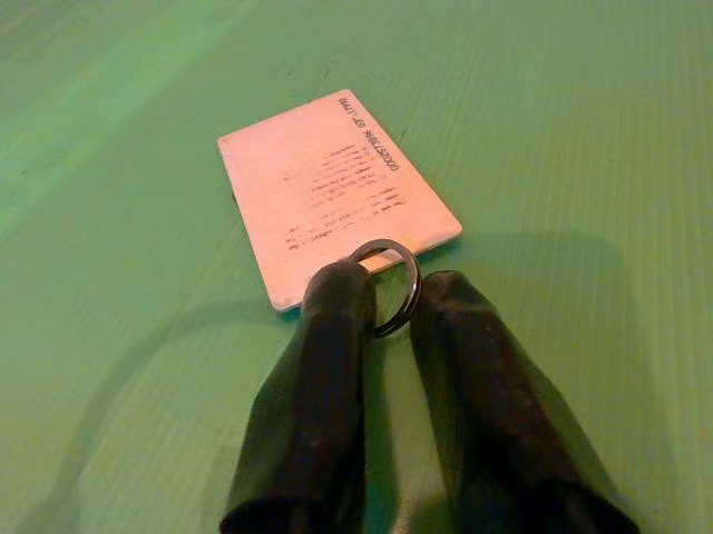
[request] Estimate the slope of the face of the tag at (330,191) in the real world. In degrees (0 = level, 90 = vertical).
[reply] 2°
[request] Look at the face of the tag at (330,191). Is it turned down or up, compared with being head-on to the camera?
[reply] up
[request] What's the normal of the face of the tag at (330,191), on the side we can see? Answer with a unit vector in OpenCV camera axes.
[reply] x=-0.19, y=-0.59, z=-0.79
